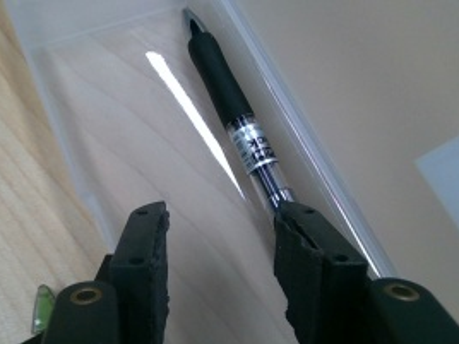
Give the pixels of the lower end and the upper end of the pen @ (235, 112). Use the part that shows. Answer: (282, 206) and (184, 9)
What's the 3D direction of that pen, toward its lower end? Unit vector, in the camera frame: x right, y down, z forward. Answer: x=0.41, y=0.87, z=-0.28
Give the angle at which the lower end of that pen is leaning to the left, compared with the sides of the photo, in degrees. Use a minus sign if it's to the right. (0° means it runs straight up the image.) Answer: -26
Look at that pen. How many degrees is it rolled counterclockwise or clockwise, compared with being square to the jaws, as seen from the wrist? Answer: counterclockwise by 26 degrees
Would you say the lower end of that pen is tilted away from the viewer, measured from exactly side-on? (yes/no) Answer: no
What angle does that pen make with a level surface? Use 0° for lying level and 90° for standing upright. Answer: 1 degree
